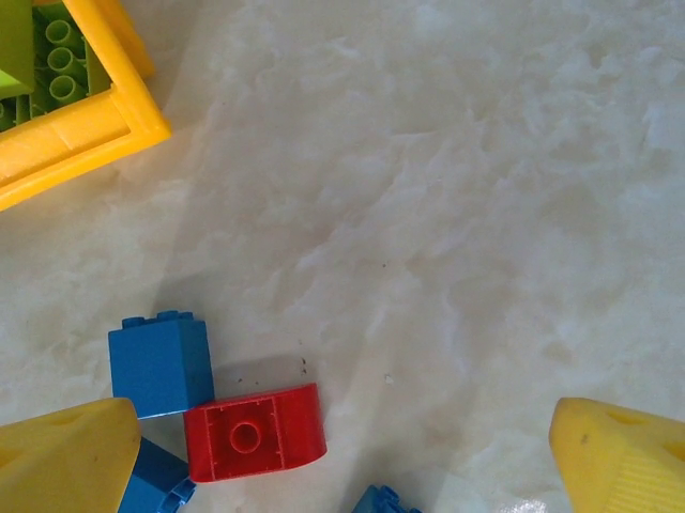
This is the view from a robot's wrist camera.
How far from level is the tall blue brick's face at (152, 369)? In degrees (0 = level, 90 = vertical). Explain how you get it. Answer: Normal (right, down, forward): (-0.05, -0.18, -0.98)
Up: (-0.05, -0.17, -0.98)
Result: 1 degree
